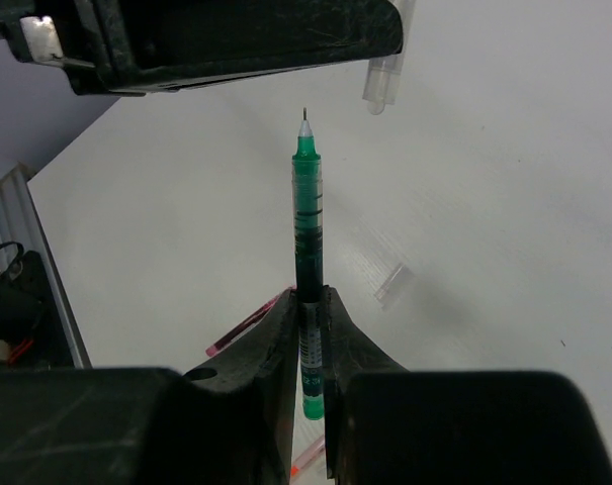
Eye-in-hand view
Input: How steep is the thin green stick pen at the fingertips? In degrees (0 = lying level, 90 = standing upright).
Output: 41°.
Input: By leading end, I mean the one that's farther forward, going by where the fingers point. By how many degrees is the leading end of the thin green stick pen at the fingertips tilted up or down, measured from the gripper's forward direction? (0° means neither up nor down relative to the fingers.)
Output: Up by 62°.
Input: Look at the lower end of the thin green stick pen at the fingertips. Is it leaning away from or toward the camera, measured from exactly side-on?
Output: Away from the camera.
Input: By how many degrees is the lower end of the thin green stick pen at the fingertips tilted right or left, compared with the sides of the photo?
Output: Right by 1°.
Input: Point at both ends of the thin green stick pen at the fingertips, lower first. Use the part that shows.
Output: (312, 419) and (305, 108)
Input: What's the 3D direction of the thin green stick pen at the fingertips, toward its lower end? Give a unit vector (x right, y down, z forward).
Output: x=0.02, y=0.93, z=0.37
